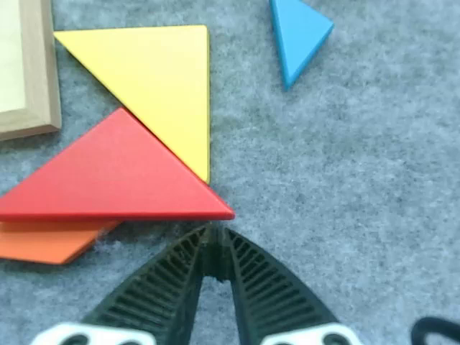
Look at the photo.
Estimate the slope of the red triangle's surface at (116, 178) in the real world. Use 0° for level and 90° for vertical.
11 deg
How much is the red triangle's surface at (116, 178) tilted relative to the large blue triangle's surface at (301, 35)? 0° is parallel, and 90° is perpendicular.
11 deg
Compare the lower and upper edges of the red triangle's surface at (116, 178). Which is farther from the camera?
the upper edge
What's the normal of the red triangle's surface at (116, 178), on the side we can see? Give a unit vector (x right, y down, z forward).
x=-0.06, y=-0.32, z=-0.94
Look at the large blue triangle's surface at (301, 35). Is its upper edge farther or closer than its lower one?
farther
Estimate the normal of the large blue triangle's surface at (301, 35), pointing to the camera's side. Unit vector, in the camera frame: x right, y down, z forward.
x=-0.07, y=-0.13, z=-0.99
